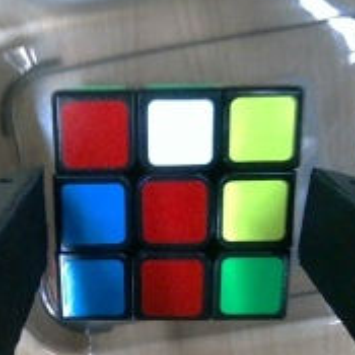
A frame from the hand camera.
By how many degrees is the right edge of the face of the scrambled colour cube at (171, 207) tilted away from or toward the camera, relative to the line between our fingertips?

2° toward.

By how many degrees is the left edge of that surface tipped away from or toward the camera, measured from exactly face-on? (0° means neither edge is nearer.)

4° toward.

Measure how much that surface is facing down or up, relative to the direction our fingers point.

8° up.

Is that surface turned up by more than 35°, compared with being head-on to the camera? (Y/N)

N

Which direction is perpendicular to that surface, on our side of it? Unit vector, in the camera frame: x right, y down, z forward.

(0.08, 0.17, -0.98)

